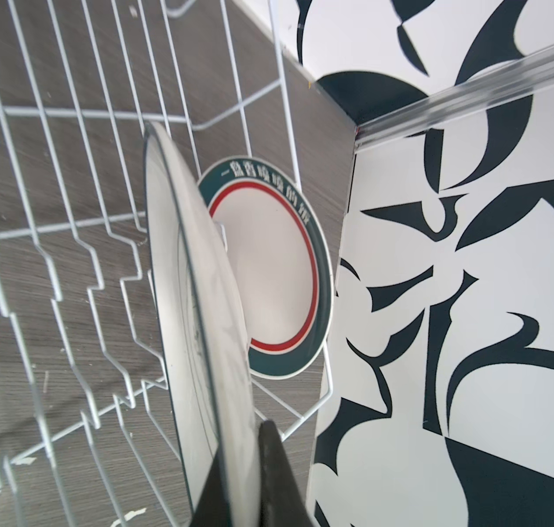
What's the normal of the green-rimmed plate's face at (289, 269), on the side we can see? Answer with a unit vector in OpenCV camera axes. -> [-0.39, 0.12, -0.91]
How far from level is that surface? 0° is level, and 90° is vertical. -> 68 deg
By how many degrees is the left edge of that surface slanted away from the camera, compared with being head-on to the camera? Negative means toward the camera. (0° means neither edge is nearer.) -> 21
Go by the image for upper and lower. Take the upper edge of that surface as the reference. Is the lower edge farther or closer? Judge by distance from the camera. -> farther
